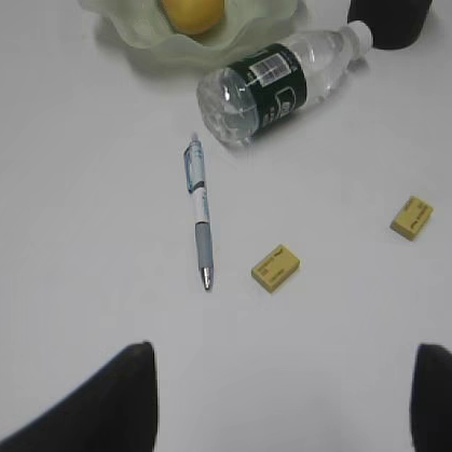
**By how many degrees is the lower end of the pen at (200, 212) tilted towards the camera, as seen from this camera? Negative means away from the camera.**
35

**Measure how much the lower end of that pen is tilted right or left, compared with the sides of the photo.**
7° right.

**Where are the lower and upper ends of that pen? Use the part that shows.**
(209, 290) and (191, 133)

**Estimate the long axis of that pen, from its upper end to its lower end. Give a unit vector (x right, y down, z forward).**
x=0.12, y=0.84, z=-0.53

